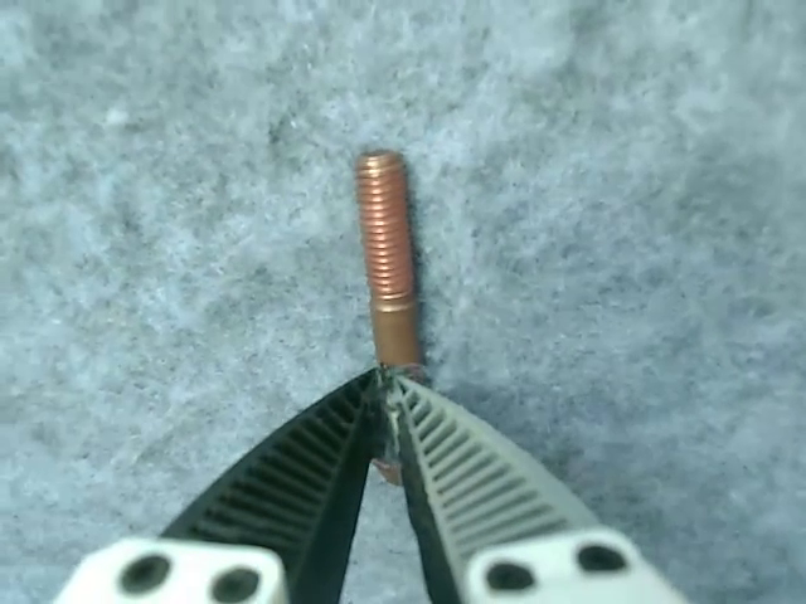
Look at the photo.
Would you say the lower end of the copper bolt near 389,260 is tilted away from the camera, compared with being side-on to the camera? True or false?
True.
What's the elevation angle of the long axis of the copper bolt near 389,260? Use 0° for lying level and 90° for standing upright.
1 degree.
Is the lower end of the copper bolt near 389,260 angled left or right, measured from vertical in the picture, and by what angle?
6 degrees right.
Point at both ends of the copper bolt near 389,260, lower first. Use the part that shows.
400,366 and 378,151
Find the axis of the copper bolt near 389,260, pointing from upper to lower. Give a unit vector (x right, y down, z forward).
[0.08, 0.88, 0.46]
